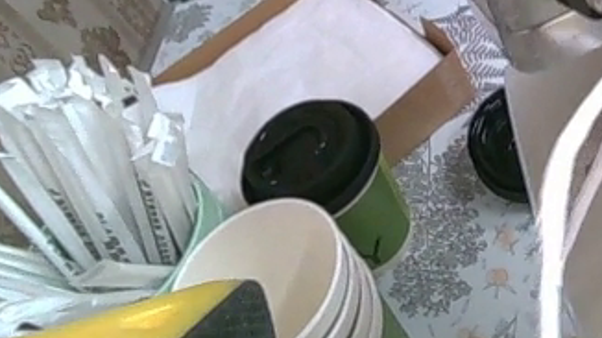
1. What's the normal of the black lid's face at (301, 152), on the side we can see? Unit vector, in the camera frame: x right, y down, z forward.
(-0.44, -0.52, -0.73)
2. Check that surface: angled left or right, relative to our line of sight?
left
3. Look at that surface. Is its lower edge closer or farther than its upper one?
closer
